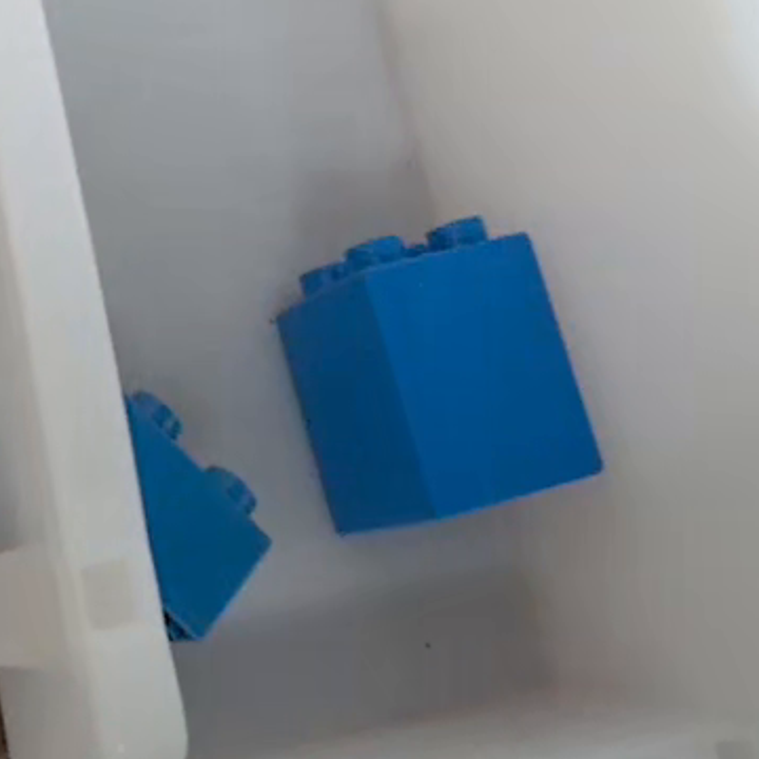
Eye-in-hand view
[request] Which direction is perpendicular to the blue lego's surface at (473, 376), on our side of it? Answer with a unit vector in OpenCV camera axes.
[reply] (0.46, -0.16, -0.87)
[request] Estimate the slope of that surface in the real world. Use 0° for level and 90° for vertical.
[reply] 3 degrees
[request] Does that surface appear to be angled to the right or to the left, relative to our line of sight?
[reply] right
